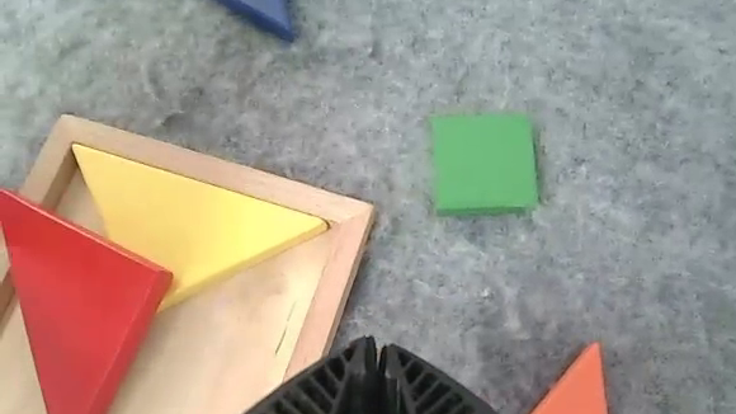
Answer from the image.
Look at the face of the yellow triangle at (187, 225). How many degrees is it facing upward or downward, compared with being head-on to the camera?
19 deg upward
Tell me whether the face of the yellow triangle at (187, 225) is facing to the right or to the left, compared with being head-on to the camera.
to the left
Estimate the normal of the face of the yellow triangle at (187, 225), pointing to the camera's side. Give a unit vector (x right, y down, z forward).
[-0.10, -0.34, -0.93]
